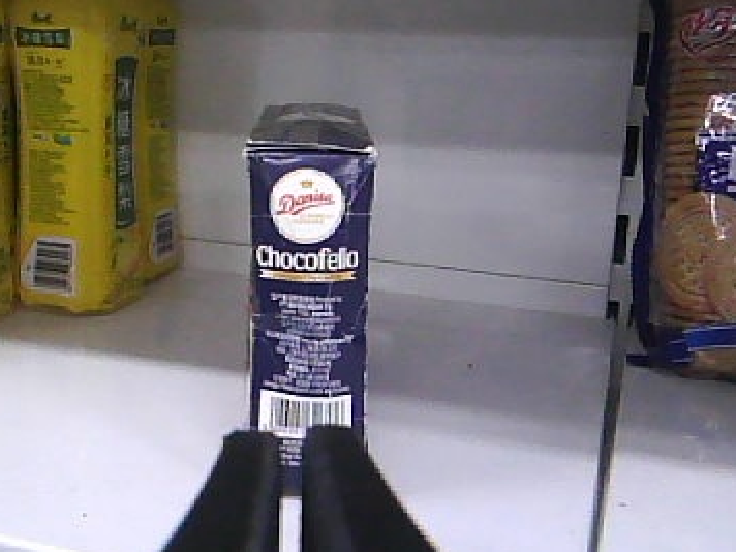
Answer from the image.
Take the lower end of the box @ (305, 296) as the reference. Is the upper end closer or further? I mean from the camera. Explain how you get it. Ends: upper (309, 103); lower (301, 493)
Axis, lower to upper (right, down, forward): (0.04, -0.97, -0.24)
Result: closer
